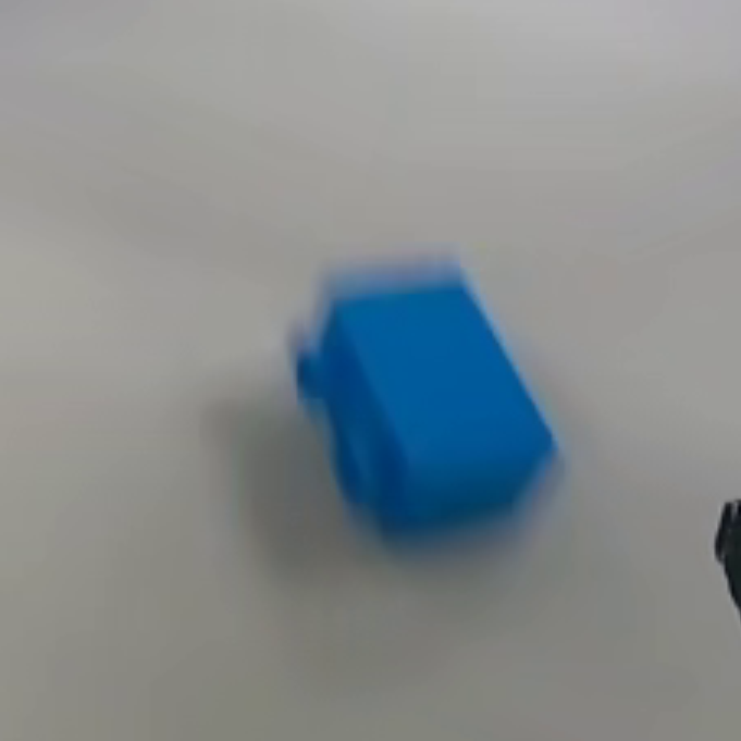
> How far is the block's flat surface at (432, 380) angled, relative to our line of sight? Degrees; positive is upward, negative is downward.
37
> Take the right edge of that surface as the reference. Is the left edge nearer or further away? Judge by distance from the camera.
Nearer.
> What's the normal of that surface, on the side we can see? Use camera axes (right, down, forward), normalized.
x=0.13, y=-0.60, z=-0.79
